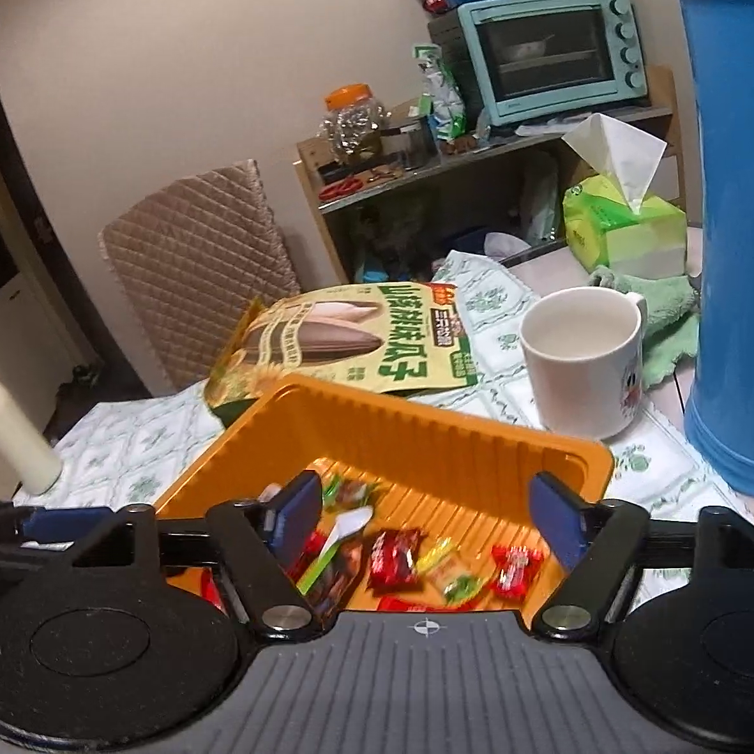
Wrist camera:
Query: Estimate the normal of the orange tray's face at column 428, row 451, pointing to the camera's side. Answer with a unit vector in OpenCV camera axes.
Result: [-0.65, 0.41, -0.64]
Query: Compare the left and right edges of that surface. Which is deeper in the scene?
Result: the left edge
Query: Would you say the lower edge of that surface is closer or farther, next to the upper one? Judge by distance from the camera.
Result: farther
